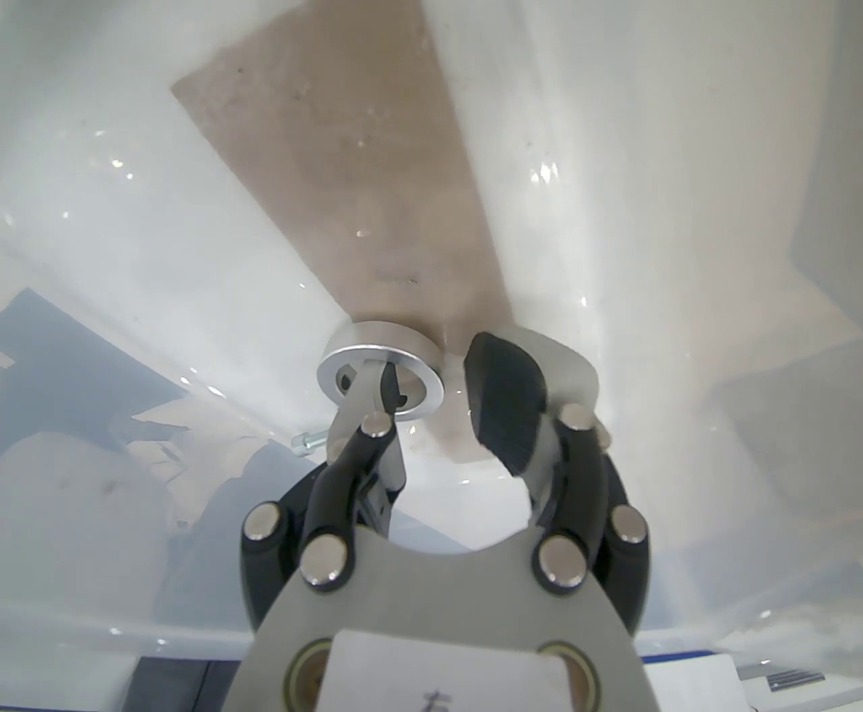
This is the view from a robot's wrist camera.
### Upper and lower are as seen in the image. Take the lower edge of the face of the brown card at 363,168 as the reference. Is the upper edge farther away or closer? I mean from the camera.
Closer.

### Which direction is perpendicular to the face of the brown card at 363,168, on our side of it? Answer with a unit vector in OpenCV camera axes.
[0.01, 0.75, -0.66]

